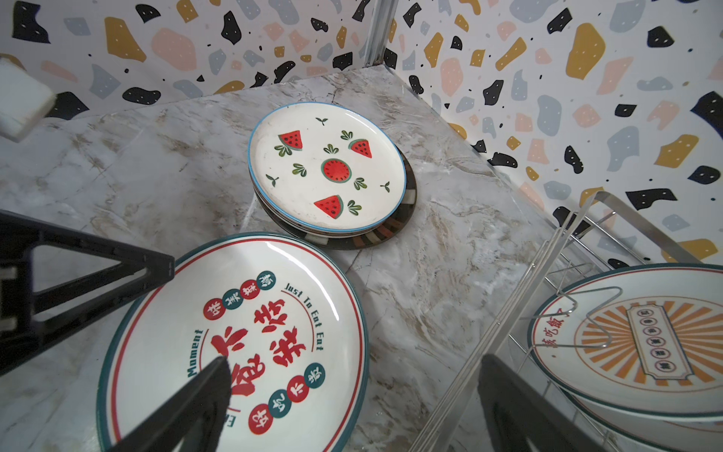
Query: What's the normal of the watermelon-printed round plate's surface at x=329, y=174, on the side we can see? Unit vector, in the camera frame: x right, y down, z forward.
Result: (0.29, -0.51, -0.81)
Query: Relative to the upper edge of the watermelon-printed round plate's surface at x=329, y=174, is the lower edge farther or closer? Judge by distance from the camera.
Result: closer
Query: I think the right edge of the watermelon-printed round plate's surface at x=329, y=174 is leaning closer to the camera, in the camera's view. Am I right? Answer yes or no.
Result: no
